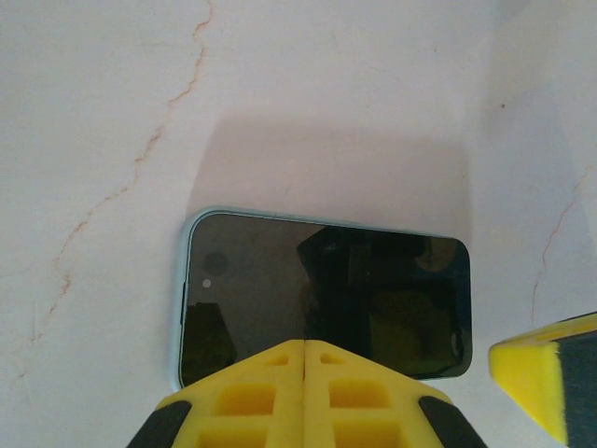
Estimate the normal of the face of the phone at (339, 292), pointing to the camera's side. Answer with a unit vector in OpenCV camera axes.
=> [0.46, -0.12, -0.88]
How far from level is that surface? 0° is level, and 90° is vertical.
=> 1°.
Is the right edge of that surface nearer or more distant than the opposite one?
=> More distant.
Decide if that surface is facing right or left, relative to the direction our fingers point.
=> Right.
